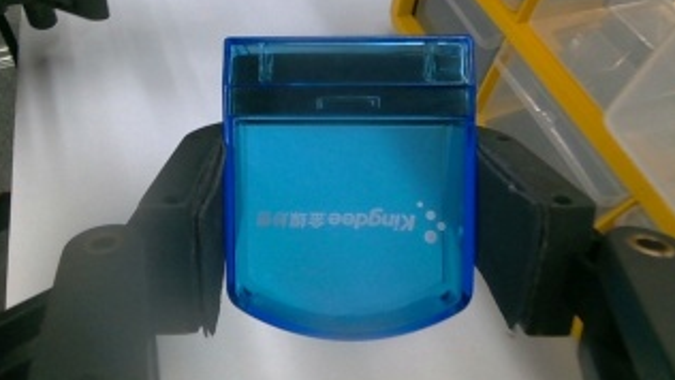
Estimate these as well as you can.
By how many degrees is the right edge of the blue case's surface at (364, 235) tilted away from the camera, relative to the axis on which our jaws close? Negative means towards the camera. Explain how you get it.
Normal (right, down, forward): (0.04, 0.04, -1.00)
Line between the fingertips: (1.00, 0.00, 0.08)
Result: -2
